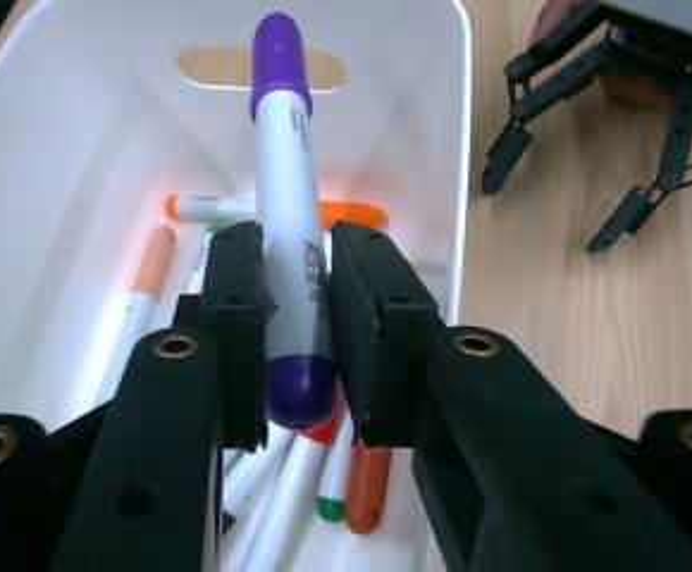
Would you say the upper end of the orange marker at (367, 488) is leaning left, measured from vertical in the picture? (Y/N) N
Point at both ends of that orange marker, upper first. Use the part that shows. (373, 445) and (360, 534)
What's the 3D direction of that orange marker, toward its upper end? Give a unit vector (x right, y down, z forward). x=0.16, y=-0.95, z=0.28
